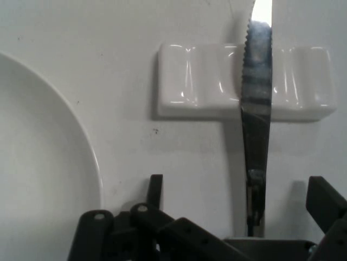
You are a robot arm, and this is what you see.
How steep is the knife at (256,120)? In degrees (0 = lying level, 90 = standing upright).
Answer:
10°.
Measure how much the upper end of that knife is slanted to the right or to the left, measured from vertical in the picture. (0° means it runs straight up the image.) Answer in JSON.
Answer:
{"direction": "right", "degrees": 1}
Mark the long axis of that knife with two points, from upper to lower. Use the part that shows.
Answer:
(259,0) and (255,236)
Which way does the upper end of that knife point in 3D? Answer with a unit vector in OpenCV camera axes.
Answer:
x=0.01, y=-1.00, z=-0.02
